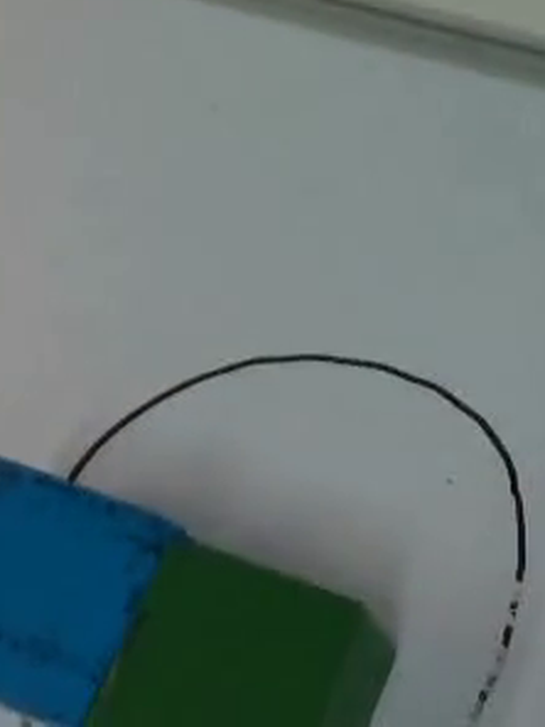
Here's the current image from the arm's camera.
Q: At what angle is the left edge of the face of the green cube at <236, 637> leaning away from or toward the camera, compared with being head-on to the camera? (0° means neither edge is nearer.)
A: Away by 10°
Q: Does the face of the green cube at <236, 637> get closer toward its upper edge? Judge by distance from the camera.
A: No
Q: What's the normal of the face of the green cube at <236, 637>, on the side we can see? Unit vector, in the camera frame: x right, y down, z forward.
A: [-0.14, -0.34, -0.93]
